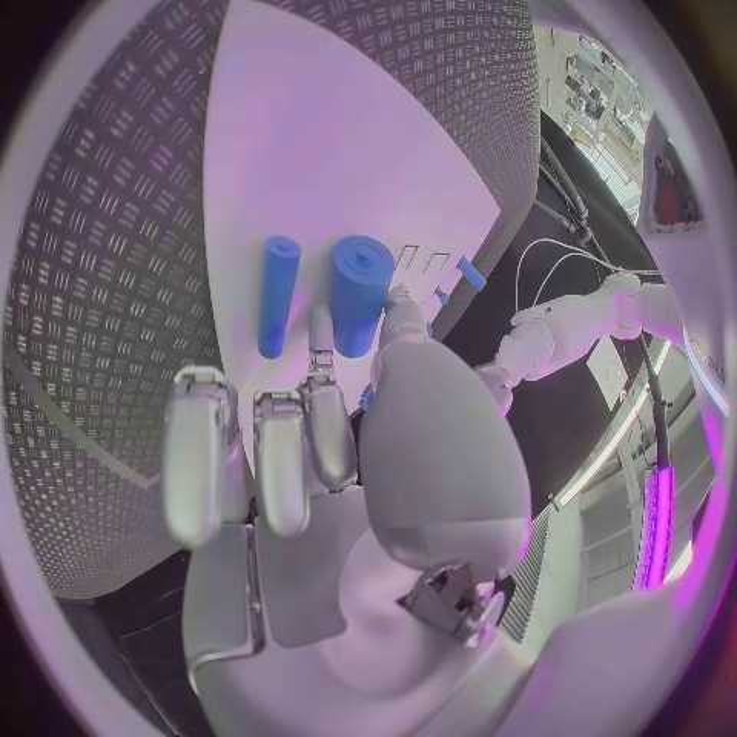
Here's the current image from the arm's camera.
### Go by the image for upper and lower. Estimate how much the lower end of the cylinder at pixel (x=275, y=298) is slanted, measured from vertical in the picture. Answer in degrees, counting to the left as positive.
7

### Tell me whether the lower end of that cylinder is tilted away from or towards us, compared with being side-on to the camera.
Away.

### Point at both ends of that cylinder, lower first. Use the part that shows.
(x=269, y=358) and (x=284, y=237)

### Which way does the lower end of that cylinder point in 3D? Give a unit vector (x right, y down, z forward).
x=-0.40, y=0.62, z=0.67

